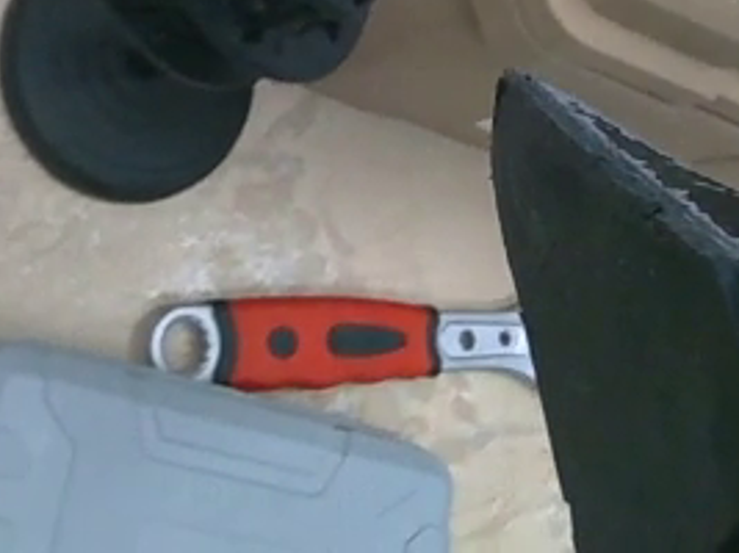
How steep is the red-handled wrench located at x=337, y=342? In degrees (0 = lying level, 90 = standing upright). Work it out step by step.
Ends: left x=150, y=341; right x=529, y=343
Axis, right to left (right, down, forward): (-0.82, -0.01, -0.57)
Up: (0.56, -0.03, -0.82)
Result: 1 deg
